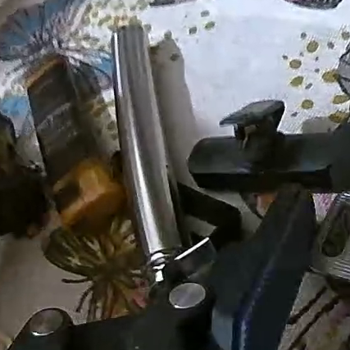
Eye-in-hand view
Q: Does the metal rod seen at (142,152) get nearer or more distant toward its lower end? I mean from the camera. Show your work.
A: Ends: lower (172,278); upper (126,23)
Axis, upper to lower (right, down, forward): x=0.18, y=0.77, z=-0.61
Result: nearer
